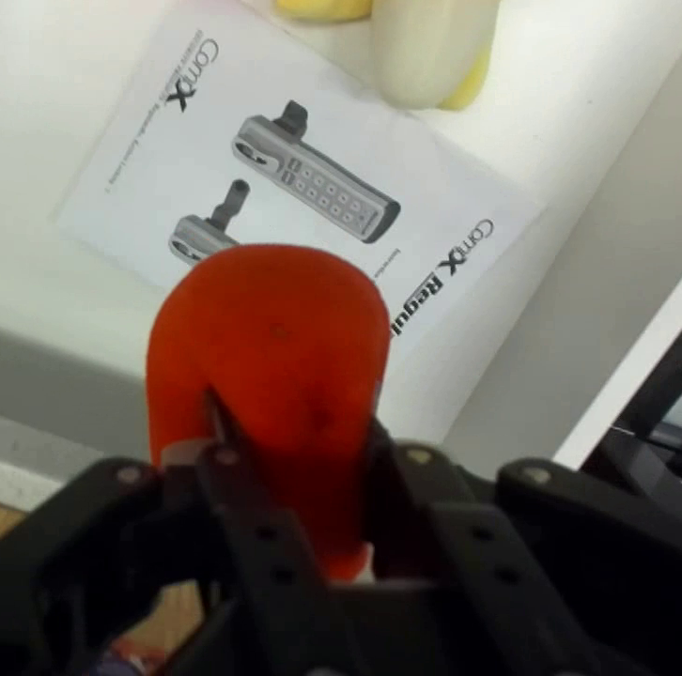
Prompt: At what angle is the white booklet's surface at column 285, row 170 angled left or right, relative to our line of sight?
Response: 2° right

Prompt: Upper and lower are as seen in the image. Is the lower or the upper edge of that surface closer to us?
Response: the upper edge

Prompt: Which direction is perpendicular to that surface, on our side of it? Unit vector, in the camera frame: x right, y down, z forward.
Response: [0.11, 0.43, -0.90]

